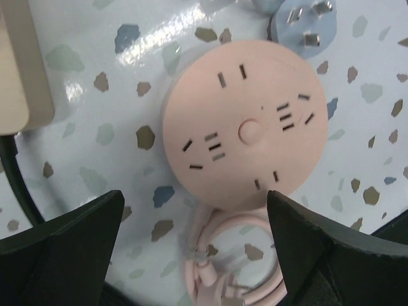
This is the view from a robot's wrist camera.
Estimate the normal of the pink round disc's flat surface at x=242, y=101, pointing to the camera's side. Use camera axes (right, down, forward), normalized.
x=0.16, y=0.26, z=-0.95
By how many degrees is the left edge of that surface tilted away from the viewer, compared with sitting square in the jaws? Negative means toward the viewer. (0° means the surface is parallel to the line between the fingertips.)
-9
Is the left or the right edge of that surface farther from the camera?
the right edge
